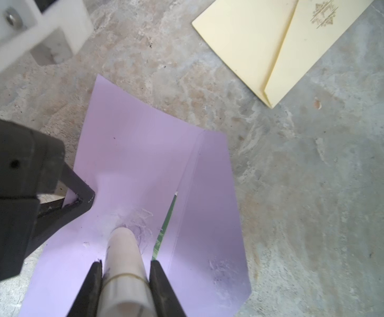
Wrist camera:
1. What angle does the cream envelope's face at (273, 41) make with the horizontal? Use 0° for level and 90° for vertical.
2 degrees
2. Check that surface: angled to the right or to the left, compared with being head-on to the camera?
right
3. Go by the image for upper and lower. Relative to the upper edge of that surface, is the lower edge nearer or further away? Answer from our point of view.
nearer
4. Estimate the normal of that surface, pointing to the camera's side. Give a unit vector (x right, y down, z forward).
[0.38, -0.16, -0.91]
